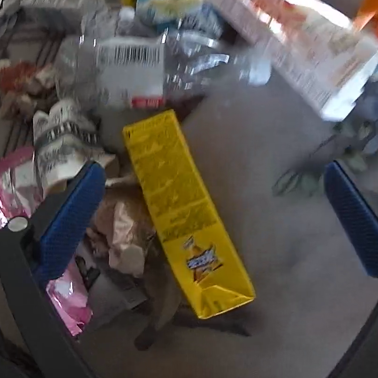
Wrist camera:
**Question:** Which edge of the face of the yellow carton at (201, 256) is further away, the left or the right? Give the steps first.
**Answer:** Normal (right, down, forward): (-0.20, -0.11, -0.97)
Result: Left.

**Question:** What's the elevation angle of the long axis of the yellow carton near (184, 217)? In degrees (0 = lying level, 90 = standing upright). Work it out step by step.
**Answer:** Ends: lower (231, 310); upper (143, 119)
Axis, upper to lower (right, down, forward): (0.39, 0.89, -0.22)
Up: (-0.22, -0.12, -0.97)
Result: 1 deg.

